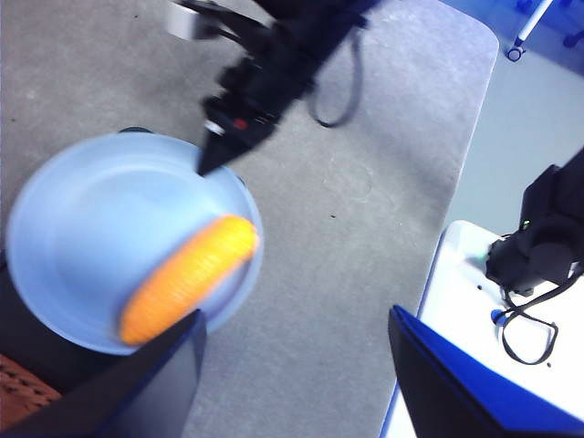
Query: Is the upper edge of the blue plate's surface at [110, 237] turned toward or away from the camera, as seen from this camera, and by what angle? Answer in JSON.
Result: {"direction": "away", "degrees": 21}
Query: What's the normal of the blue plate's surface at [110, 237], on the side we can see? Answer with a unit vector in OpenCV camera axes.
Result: x=0.27, y=-0.40, z=-0.88
